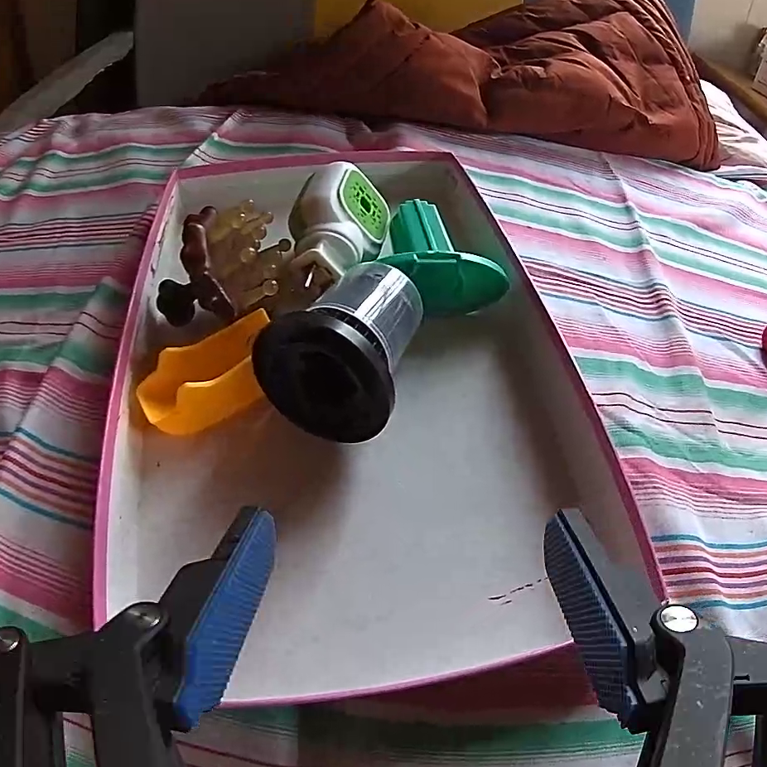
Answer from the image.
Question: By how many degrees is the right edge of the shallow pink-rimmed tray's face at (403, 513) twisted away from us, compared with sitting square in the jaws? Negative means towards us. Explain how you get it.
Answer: Normal (right, down, forward): [0.06, -0.60, -0.80]
Line between the fingertips: [1.00, 0.01, -0.03]
Result: 5

